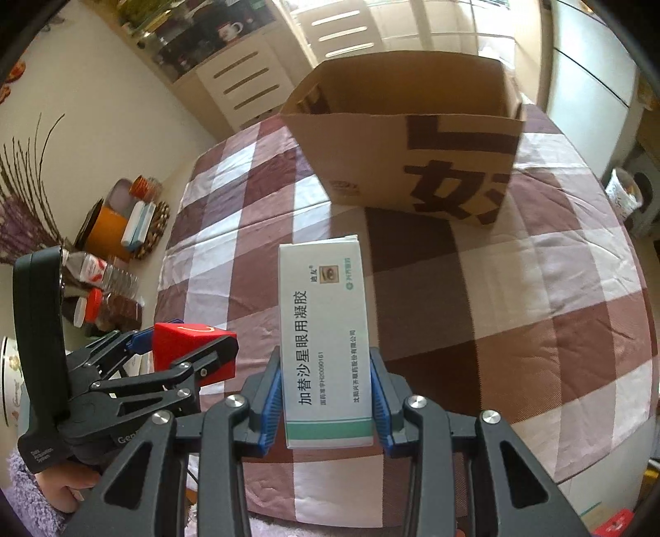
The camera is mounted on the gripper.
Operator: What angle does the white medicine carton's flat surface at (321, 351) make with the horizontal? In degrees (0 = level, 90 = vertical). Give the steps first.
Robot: Normal (right, down, forward): [-0.04, -0.30, -0.95]
Up: [-0.33, -0.39, -0.86]
Result: 18 degrees
